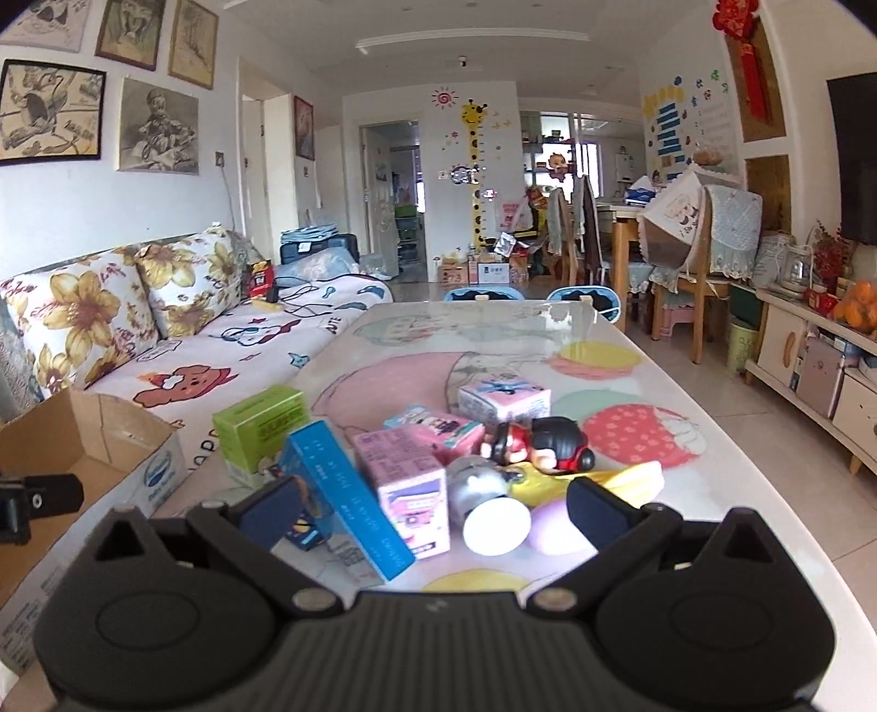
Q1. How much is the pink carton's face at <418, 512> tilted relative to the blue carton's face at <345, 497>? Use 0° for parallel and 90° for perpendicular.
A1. 45 deg

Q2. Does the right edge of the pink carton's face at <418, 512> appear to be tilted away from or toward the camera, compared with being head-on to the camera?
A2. Away

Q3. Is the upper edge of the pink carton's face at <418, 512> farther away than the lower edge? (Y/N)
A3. N

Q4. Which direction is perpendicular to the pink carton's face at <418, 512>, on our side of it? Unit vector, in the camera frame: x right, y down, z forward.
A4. x=0.44, y=0.21, z=-0.87

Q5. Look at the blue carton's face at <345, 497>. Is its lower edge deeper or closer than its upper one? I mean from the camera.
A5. Closer

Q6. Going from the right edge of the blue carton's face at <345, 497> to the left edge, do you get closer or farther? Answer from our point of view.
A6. Closer

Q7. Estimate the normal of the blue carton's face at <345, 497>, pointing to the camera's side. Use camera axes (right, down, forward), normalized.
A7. x=0.43, y=-0.54, z=-0.72

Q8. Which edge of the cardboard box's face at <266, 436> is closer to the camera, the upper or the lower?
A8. Upper

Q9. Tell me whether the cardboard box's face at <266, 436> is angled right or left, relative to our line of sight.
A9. Right

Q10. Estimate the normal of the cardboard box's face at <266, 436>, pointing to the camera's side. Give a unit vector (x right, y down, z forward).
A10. x=0.85, y=0.08, z=-0.53

